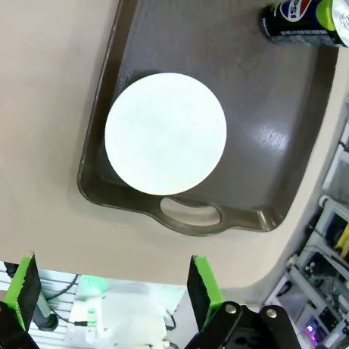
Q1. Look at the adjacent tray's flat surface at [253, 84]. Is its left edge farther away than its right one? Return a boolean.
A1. false

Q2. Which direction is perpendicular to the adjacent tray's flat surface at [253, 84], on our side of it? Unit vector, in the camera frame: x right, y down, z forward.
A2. (0.29, 0.37, -0.88)

